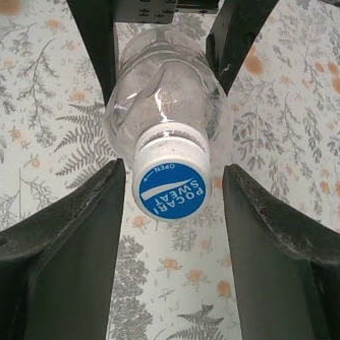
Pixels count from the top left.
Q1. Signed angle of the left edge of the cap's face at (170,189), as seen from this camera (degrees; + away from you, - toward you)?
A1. -2

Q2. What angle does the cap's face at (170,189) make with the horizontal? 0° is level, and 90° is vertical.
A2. 53°

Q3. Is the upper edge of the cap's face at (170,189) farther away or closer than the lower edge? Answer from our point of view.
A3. Closer

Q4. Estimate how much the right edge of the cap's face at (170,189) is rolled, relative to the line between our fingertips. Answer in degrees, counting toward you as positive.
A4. -3

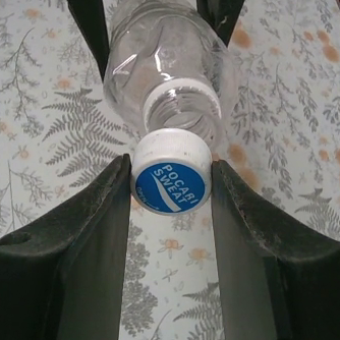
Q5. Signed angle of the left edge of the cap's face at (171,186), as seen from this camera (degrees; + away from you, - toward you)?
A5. -1

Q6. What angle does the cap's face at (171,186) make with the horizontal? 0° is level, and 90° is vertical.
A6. 61°

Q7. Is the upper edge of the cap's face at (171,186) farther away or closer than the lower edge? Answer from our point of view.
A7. Closer

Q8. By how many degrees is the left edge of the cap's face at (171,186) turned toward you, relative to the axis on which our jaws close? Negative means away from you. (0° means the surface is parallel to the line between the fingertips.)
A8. 1

